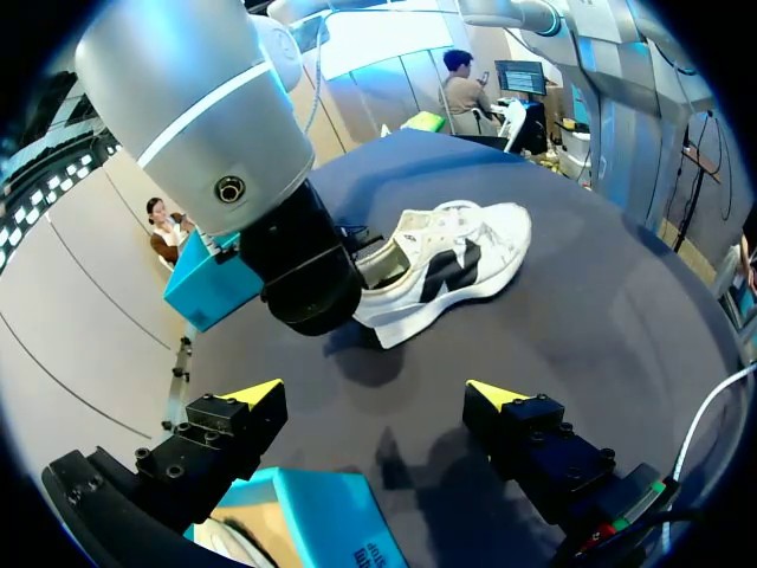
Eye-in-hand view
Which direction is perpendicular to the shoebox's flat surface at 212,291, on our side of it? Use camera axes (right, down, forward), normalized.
(0.39, 0.60, -0.69)
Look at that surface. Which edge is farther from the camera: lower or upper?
The lower edge.
